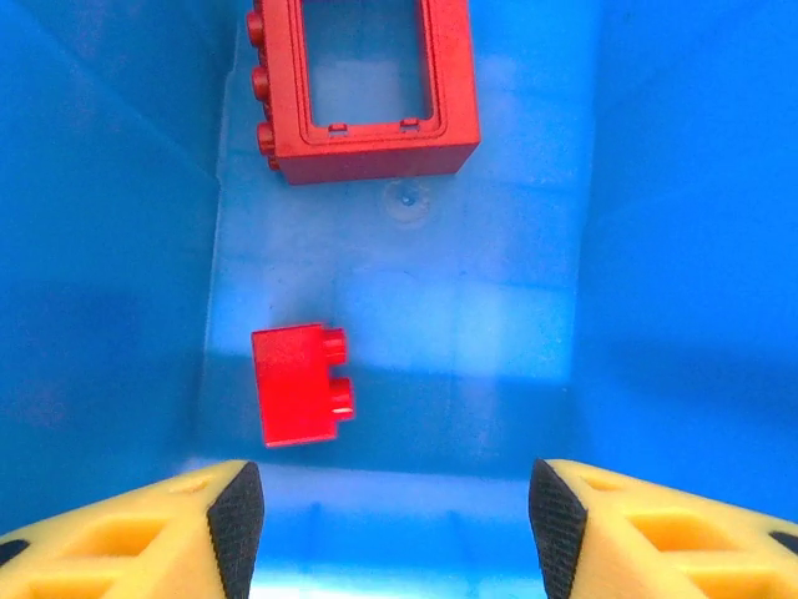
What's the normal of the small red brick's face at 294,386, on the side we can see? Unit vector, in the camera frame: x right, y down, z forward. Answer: (0.14, -0.04, -0.99)
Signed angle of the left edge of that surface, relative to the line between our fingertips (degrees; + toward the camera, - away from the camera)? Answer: 7
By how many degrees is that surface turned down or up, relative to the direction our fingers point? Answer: 28 degrees up.
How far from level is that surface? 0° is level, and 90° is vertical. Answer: 4 degrees.
